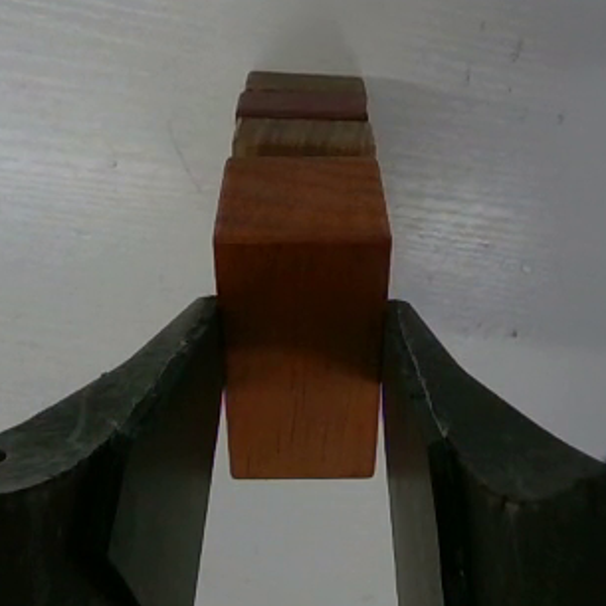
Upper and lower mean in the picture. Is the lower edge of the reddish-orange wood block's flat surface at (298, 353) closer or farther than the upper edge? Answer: Farther
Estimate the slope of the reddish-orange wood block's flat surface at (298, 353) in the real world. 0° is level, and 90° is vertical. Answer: 1 degree
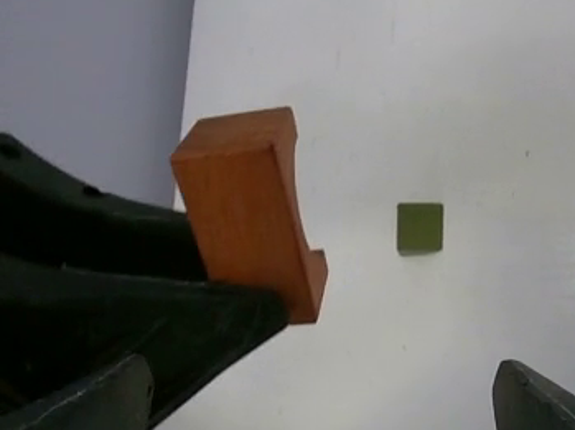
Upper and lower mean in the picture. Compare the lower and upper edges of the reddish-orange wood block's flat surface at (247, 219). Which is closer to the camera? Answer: The upper edge
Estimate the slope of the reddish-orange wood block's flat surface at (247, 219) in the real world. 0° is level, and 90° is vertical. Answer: 58 degrees
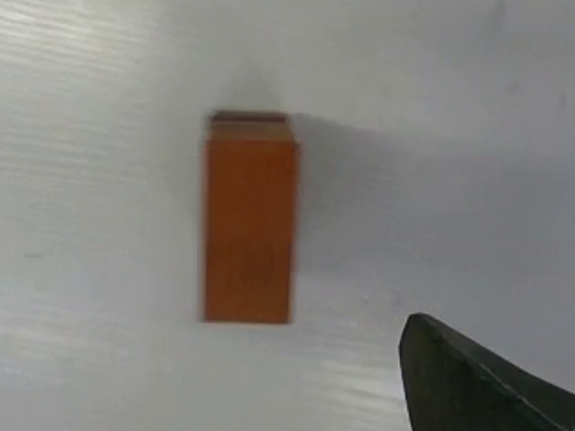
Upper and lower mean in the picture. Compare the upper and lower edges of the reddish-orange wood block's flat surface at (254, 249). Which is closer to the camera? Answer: The upper edge
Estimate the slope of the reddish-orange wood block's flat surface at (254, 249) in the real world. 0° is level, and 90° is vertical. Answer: 1 degree
